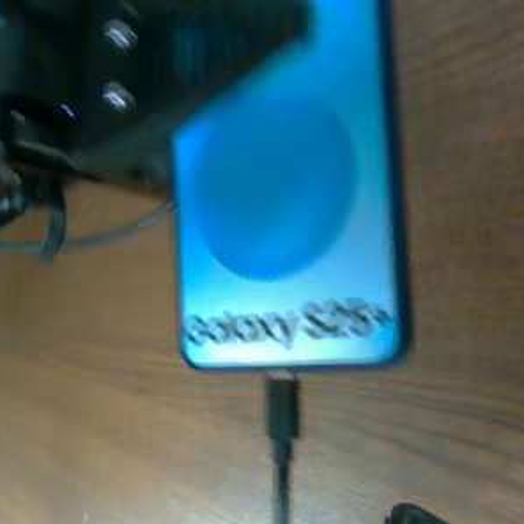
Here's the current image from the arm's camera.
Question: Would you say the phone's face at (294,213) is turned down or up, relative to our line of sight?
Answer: Up.

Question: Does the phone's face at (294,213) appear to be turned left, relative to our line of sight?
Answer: Yes.

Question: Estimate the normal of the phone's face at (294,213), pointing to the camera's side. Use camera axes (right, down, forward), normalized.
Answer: x=-0.50, y=-0.11, z=-0.86

